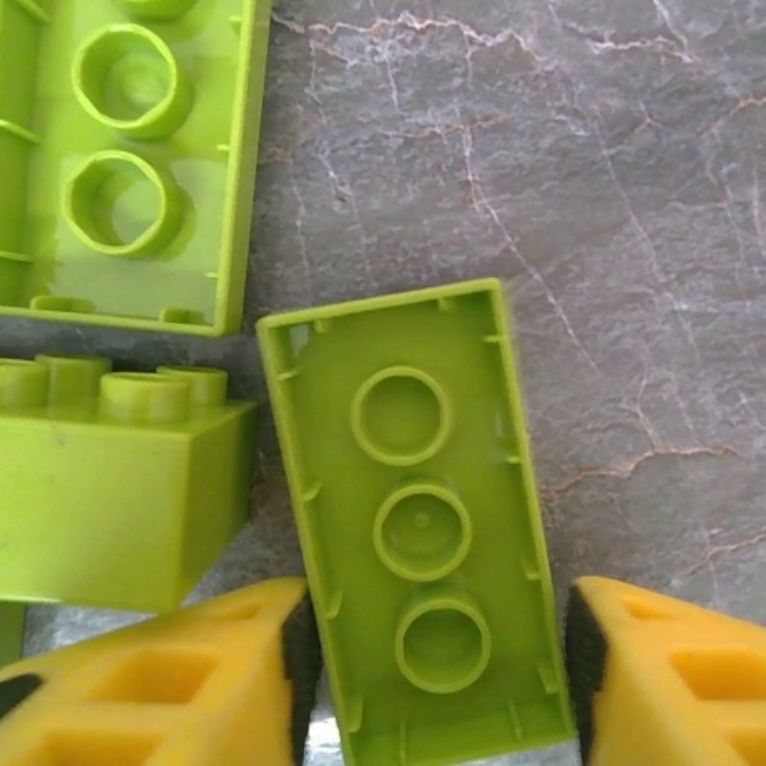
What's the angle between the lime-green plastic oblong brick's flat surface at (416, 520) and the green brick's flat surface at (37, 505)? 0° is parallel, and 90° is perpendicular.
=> 4°
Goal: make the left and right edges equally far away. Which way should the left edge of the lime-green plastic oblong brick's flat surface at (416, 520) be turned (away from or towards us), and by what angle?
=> 0°
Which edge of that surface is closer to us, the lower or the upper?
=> the upper edge
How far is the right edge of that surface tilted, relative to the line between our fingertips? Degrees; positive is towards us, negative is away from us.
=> -2
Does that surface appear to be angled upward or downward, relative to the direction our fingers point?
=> upward
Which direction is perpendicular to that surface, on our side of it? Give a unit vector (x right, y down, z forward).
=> x=-0.05, y=0.14, z=-0.99
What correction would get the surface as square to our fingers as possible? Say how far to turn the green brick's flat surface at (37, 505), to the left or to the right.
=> turn it to the left by 4°
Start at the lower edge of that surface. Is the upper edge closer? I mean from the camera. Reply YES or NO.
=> YES
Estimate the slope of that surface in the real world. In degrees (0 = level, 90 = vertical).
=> 1°
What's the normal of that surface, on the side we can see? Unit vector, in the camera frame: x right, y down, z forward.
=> x=-0.03, y=0.08, z=-1.00
